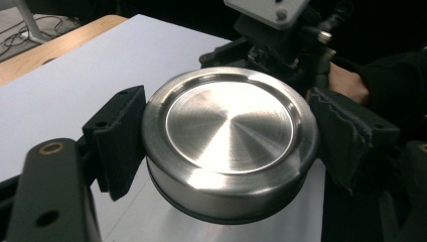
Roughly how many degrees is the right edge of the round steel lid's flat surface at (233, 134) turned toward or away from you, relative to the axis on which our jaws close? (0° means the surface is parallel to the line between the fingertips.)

0 deg

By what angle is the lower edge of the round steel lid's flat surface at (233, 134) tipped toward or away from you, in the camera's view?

toward by 38 deg

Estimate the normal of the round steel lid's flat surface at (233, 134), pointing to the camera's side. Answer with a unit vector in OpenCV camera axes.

(-0.01, -0.66, -0.75)

